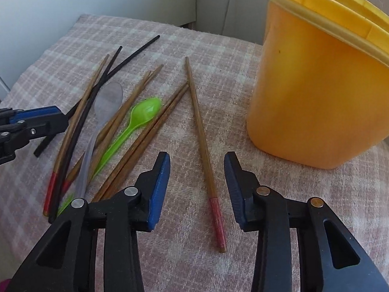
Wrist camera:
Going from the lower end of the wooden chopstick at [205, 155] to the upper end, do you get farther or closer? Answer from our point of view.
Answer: farther
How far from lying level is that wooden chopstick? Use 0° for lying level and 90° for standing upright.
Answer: 0°
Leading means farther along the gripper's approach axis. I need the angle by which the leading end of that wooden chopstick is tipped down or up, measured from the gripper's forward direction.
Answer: 40° up
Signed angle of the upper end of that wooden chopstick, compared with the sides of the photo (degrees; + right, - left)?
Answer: -11
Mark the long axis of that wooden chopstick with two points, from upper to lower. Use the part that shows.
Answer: [186, 56] and [223, 252]
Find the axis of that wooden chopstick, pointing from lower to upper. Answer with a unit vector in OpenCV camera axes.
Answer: (-0.15, -0.90, 0.40)
